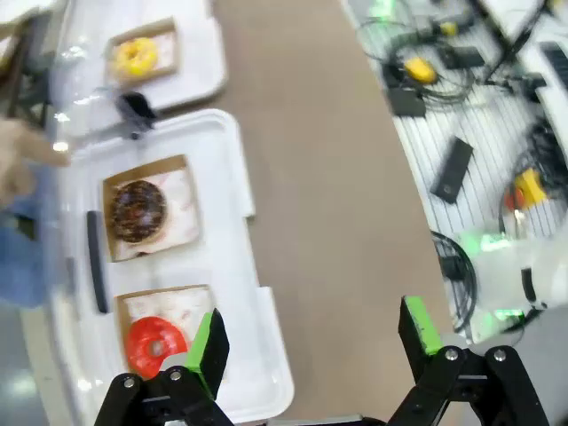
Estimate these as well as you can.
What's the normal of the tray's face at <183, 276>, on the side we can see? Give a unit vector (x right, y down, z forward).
x=0.16, y=-0.29, z=-0.94

